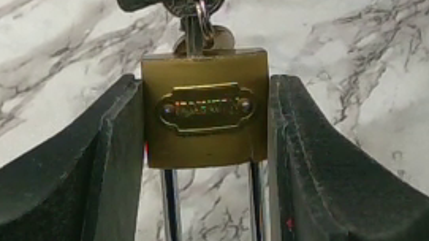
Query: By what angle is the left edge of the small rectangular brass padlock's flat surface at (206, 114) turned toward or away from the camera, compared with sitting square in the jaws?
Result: toward by 3 degrees
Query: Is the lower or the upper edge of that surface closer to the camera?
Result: upper
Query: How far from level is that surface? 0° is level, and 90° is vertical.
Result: 52 degrees
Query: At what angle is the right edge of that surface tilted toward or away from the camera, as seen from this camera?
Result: away by 1 degree
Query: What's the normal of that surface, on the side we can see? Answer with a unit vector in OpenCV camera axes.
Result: [0.02, 0.19, -0.98]
